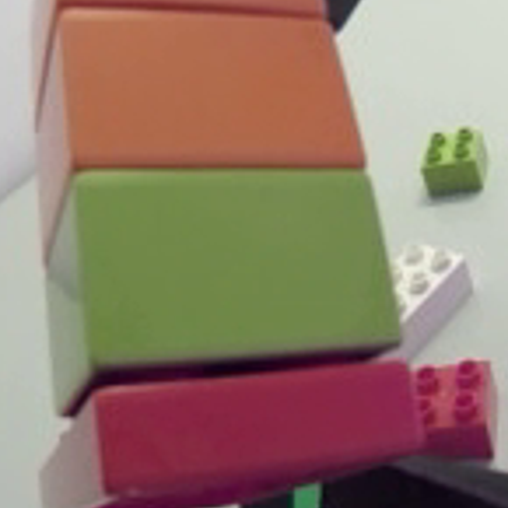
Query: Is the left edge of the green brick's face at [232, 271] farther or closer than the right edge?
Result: closer
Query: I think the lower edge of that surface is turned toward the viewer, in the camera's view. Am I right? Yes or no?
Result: yes
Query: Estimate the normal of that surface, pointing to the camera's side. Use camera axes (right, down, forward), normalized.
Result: [0.29, -0.33, -0.90]
